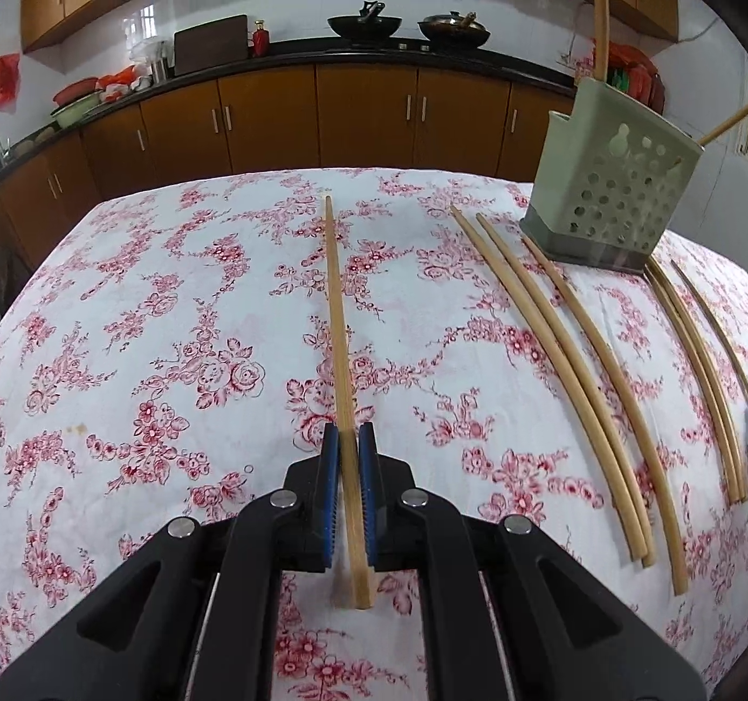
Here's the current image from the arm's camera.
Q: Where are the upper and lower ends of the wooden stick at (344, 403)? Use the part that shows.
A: (327, 195) and (363, 609)
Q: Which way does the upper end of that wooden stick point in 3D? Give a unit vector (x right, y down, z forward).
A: x=-0.13, y=-0.77, z=0.62
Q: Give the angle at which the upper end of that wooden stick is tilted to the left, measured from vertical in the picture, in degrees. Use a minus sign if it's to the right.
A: 5
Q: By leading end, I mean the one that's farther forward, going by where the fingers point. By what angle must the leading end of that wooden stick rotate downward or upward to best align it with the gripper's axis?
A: turn it 35° down
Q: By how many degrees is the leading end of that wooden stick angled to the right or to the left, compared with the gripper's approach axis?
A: 6° left
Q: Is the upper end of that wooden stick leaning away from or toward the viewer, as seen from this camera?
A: away
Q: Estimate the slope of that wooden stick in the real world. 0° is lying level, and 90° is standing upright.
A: 1°
